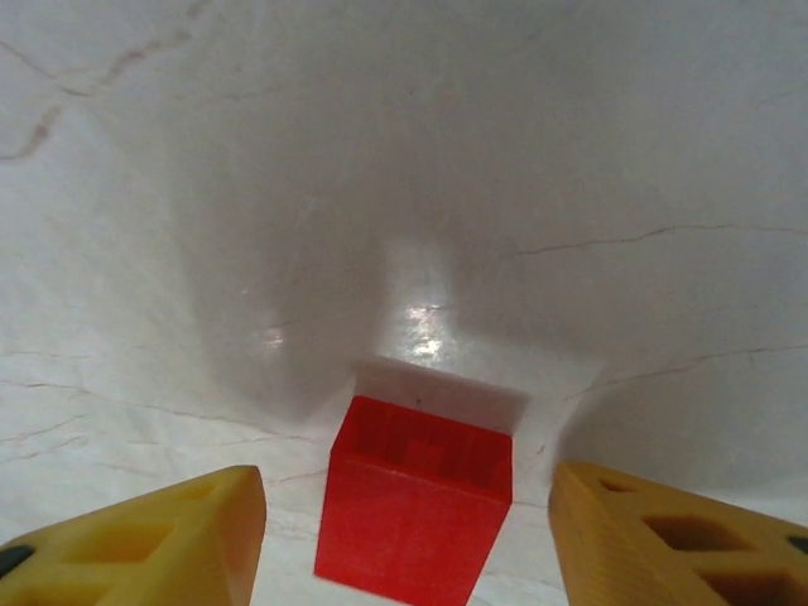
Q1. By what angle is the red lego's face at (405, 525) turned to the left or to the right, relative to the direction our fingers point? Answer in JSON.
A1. {"direction": "left", "degrees": 11}

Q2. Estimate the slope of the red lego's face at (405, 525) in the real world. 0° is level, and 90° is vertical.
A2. 1 degree

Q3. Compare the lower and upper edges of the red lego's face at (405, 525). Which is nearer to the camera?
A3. the upper edge

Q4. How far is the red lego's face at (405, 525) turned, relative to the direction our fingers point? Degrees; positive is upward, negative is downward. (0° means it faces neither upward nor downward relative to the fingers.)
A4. -2

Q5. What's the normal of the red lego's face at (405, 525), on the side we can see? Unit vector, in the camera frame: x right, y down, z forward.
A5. (-0.19, 0.47, -0.86)

